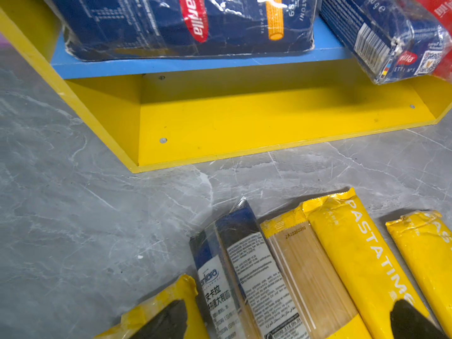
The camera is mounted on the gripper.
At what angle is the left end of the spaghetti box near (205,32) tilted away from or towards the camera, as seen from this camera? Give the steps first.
Ends: left (59,36); right (315,30)
Axis, right to left (right, down, forward): x=-0.98, y=0.18, z=0.03
Result: Away by 1°.

